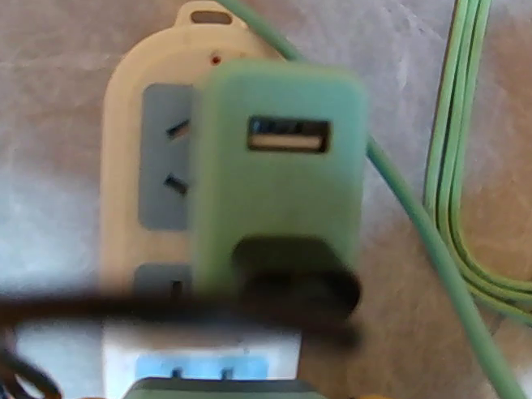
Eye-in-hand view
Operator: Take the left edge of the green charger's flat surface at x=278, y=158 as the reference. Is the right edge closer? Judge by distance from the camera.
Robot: No.
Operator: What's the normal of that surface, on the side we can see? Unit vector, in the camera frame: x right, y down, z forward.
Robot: (0.13, 0.04, -0.99)
